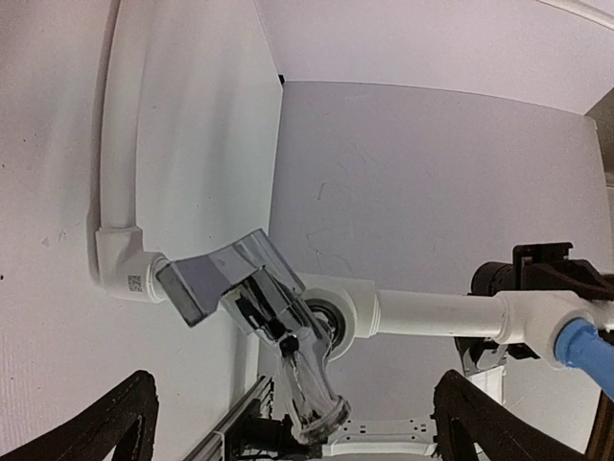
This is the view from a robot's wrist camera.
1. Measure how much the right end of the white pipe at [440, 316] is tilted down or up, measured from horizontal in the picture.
2 degrees down
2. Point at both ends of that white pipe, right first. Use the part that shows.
[504, 317] and [376, 312]
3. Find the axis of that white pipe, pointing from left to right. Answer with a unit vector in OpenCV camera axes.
[0.99, 0.09, -0.06]
